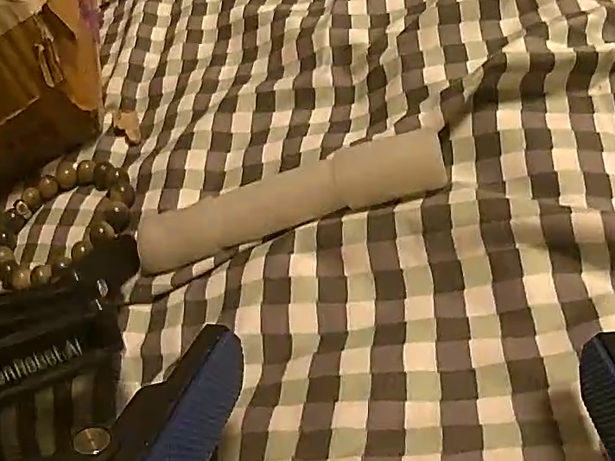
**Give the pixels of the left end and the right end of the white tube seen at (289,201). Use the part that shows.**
(136,254) and (443,150)

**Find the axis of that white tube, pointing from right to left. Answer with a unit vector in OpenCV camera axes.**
x=-0.92, y=0.30, z=0.25

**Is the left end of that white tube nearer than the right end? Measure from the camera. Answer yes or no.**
no

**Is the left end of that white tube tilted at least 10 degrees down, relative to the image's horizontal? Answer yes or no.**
yes

